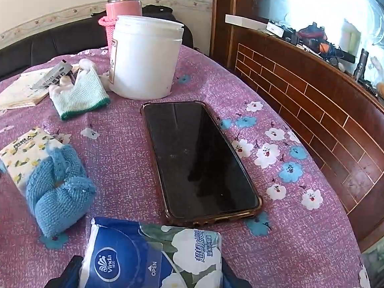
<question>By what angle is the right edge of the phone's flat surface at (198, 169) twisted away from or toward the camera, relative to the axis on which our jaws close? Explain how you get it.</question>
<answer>Normal (right, down, forward): [0.12, -0.77, -0.63]
Line between the fingertips: [0.98, 0.04, 0.22]
Result: 3 degrees toward.</answer>
